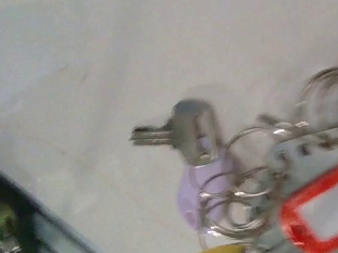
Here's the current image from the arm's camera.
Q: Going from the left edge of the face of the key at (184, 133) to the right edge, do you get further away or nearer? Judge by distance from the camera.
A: Nearer.
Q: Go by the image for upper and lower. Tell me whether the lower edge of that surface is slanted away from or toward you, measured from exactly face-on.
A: Away.
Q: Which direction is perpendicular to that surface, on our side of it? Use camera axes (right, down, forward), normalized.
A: x=-0.74, y=0.34, z=-0.58
